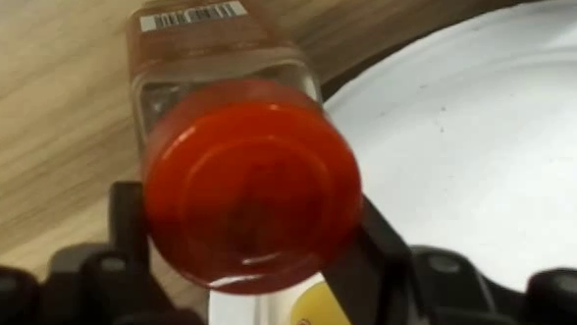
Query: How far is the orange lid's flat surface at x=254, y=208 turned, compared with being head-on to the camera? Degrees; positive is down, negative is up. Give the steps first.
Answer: Normal (right, down, forward): x=0.18, y=0.34, z=-0.92
Result: 24
